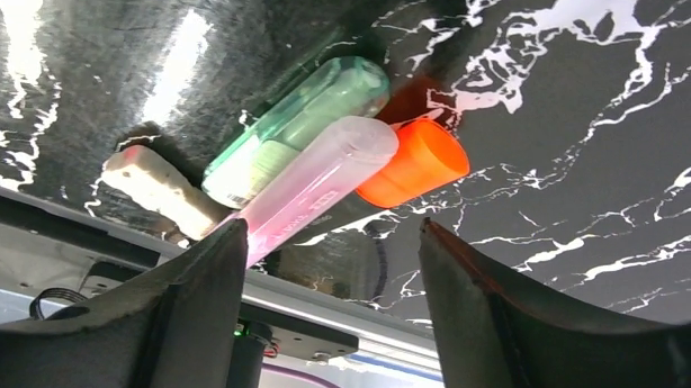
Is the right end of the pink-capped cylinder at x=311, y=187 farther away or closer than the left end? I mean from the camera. Closer
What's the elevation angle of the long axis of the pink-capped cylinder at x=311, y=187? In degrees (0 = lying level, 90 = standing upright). 5 deg
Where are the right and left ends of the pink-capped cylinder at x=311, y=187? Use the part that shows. x=386, y=123 and x=234, y=252
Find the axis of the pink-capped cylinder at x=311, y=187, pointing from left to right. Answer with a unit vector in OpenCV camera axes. x=0.61, y=-0.47, z=-0.63
